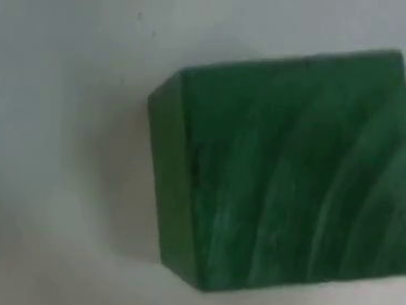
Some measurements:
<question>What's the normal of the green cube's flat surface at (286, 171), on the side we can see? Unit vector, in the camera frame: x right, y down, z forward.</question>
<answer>x=0.22, y=-0.03, z=-0.98</answer>
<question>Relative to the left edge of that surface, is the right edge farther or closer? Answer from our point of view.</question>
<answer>Farther</answer>
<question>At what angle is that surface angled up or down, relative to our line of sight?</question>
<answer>0°</answer>
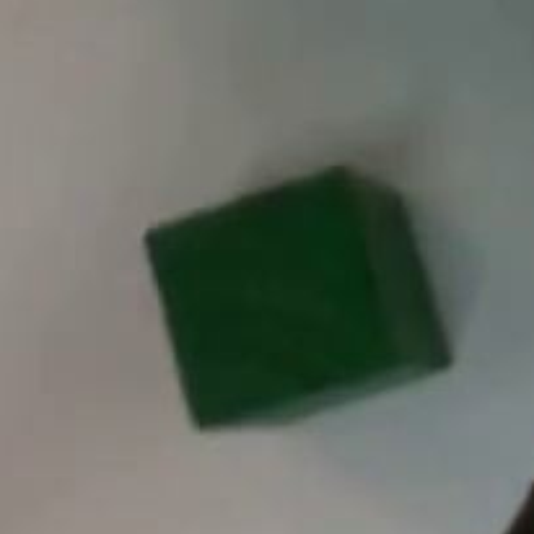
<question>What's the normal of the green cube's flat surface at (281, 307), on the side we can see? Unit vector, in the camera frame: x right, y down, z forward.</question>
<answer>x=-0.35, y=-0.10, z=-0.93</answer>
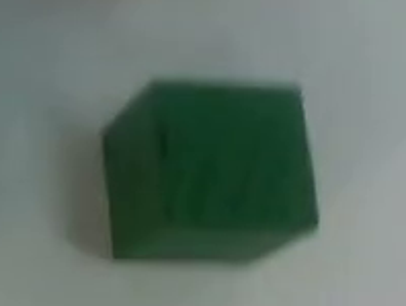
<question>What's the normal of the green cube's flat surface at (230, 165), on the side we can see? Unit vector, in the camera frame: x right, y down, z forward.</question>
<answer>x=0.37, y=-0.34, z=-0.87</answer>
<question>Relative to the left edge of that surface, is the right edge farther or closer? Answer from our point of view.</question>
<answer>Farther</answer>
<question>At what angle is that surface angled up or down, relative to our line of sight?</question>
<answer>21° up</answer>
